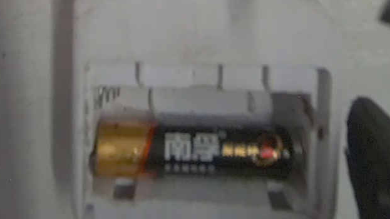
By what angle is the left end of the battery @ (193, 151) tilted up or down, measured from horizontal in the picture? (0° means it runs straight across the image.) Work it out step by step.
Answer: Ends: left (91, 147); right (299, 154)
Result: Up by 2°.
